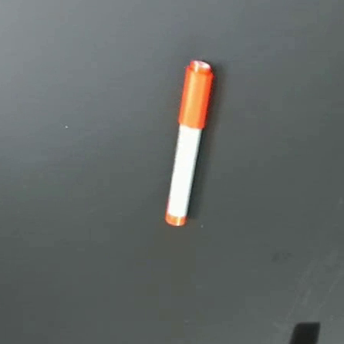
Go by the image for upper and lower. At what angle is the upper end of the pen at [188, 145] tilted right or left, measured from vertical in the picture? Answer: 10 deg right.
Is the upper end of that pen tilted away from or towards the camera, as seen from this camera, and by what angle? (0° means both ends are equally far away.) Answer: 23 deg towards.
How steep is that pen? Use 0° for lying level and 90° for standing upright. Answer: 0 deg.
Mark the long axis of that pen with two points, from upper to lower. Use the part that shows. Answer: [202, 61] and [174, 226]
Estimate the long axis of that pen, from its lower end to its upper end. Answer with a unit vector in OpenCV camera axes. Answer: (0.16, -0.89, -0.43)
